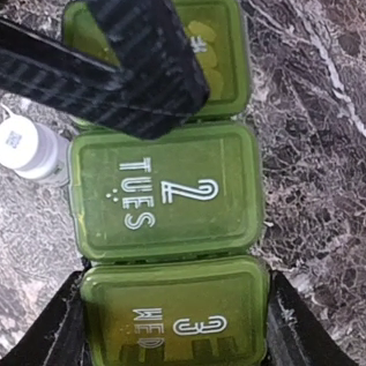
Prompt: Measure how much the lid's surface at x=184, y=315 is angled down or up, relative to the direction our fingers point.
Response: Up by 35°

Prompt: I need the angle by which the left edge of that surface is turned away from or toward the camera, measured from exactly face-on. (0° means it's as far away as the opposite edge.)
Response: Toward by 3°

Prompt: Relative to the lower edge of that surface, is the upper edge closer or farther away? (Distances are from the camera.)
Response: Closer

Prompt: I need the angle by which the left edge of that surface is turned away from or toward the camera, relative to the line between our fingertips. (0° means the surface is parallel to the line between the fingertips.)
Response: Toward by 2°

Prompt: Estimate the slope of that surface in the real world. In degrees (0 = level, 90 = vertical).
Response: 11°

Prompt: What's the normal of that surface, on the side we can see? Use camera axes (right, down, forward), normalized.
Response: (0.04, 0.07, -1.00)

